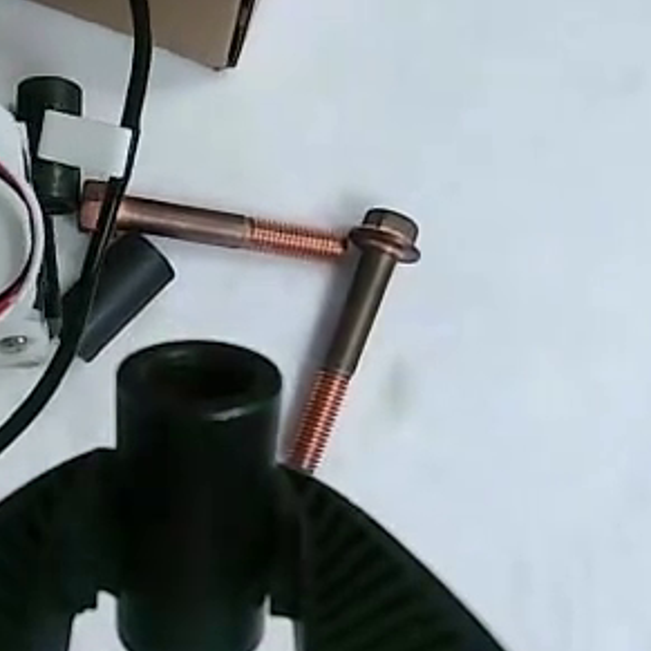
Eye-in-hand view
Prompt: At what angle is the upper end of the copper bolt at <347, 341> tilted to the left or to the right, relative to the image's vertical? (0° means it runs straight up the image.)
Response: 21° right.

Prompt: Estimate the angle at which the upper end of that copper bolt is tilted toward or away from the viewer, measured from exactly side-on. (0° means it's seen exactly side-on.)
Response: 6° away.

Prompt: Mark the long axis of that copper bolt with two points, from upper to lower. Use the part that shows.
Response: <396, 212> and <298, 469>

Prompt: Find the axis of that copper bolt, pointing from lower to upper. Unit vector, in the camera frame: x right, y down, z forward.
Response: x=0.35, y=-0.93, z=0.12

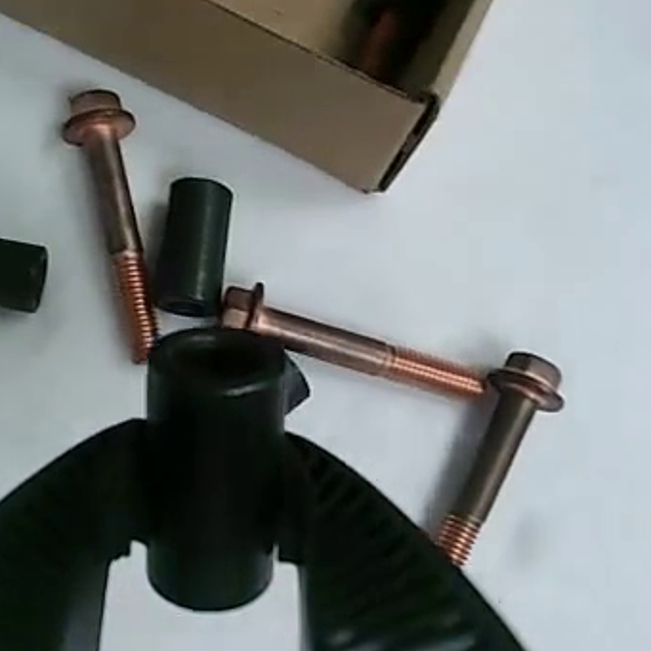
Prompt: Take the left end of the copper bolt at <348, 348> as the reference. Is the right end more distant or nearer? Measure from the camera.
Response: More distant.

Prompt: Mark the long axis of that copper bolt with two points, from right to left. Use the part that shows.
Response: <483, 391> and <221, 307>

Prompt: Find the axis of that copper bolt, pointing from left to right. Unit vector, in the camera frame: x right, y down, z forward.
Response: x=0.92, y=0.30, z=0.24

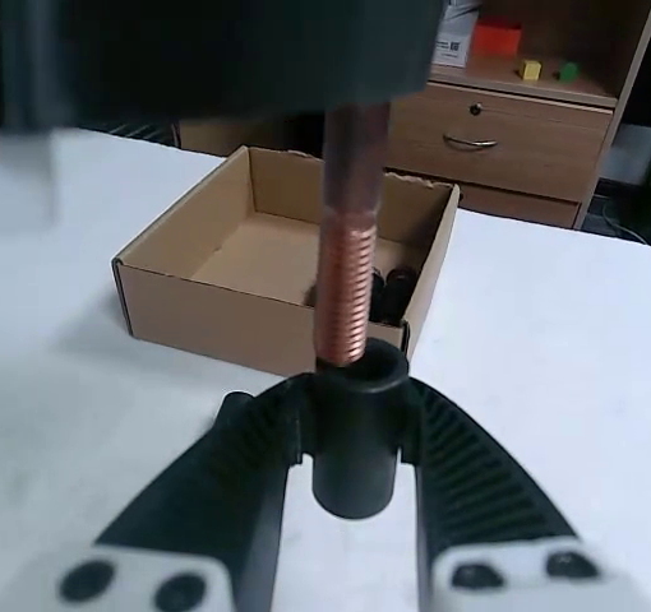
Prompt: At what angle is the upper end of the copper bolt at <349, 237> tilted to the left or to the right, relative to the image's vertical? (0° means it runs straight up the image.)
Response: 5° right.

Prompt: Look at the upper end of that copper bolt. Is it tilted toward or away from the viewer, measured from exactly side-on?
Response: Toward.

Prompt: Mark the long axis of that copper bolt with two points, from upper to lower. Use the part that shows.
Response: <361, 101> and <338, 365>

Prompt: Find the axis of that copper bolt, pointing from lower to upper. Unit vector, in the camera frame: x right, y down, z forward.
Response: x=0.06, y=-0.84, z=-0.54

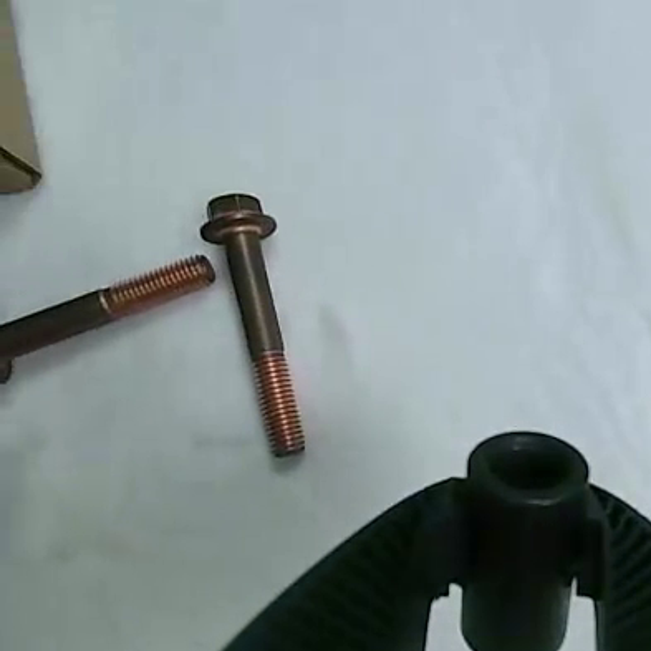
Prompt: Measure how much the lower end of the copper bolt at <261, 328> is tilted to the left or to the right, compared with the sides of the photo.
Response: 13° right.

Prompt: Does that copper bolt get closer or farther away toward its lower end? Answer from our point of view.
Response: Closer.

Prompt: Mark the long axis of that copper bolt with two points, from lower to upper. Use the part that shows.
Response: <291, 455> and <229, 194>

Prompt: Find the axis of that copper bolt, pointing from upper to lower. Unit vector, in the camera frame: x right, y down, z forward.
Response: x=0.21, y=0.96, z=-0.16

